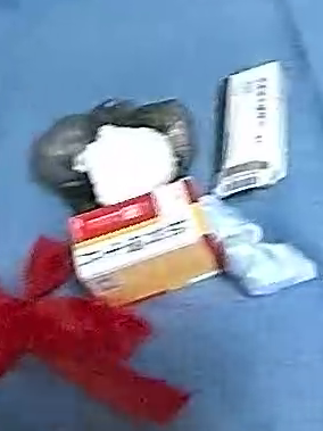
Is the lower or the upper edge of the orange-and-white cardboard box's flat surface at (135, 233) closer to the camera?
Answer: the lower edge
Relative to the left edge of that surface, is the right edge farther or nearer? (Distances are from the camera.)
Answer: nearer
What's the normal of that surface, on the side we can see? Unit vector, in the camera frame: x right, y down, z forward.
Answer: x=-0.29, y=-0.56, z=-0.78
